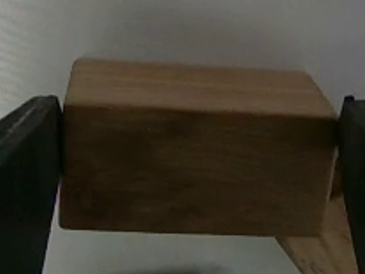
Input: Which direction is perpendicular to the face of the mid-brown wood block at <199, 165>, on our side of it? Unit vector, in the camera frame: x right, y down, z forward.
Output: [0.07, 0.42, -0.91]
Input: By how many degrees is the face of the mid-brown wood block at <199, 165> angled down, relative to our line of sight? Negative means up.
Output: 27
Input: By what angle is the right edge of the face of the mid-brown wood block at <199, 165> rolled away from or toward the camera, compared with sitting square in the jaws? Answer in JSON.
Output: {"direction": "away", "degrees": 6}
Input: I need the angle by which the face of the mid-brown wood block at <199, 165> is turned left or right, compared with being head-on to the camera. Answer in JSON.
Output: {"direction": "right", "degrees": 6}
